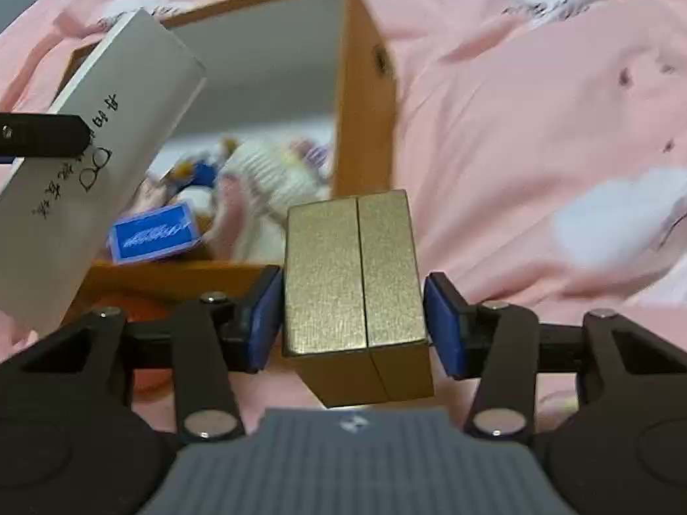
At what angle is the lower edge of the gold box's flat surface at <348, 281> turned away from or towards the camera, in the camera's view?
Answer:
Towards the camera by 30 degrees
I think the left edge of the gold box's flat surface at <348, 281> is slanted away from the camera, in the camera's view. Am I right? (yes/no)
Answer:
Yes
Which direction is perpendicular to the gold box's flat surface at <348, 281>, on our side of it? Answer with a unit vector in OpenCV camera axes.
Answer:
x=-0.18, y=-0.53, z=-0.83
